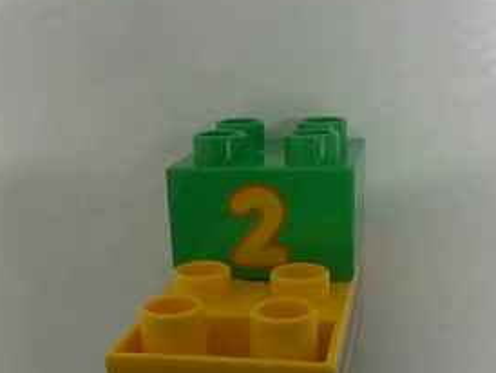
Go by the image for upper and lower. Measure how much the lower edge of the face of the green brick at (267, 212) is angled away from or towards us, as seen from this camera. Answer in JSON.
{"direction": "away", "degrees": 13}
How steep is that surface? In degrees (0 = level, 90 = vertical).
3 deg.
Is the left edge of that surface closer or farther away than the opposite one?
Farther away.
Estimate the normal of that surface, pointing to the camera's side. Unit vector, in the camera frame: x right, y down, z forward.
(-0.19, 0.18, -0.97)
